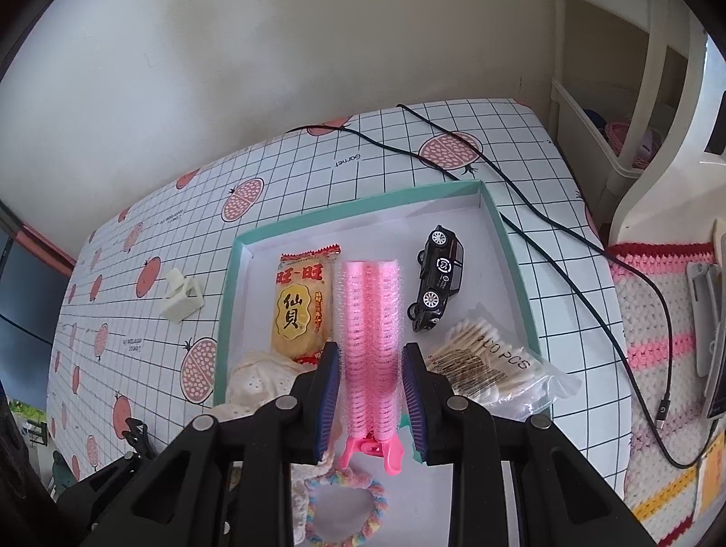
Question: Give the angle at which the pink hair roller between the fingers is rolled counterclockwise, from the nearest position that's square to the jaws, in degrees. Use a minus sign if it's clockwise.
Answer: 3

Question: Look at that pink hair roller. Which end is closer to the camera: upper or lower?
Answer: the upper end

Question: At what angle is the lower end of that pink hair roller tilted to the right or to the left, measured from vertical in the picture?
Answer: 2° to the right

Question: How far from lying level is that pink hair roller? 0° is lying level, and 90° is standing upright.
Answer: 35°

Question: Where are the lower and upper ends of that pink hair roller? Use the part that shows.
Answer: 376,475 and 367,261

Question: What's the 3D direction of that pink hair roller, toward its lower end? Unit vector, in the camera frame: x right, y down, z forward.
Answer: [0.04, 0.99, 0.15]

